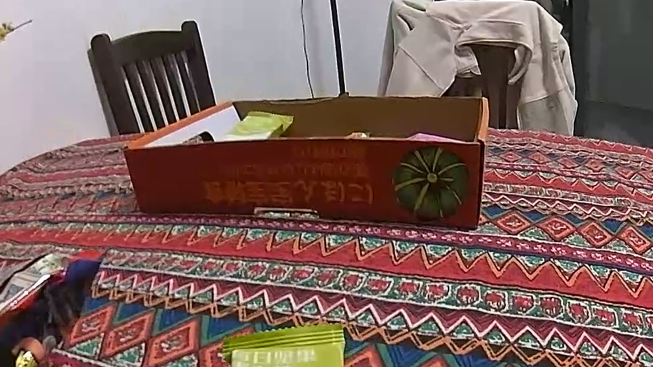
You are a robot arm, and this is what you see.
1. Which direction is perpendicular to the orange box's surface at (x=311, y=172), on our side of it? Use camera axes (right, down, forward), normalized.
x=-0.30, y=0.37, z=-0.88
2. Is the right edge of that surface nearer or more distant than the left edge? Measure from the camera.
Nearer
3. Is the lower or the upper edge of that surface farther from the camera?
Lower
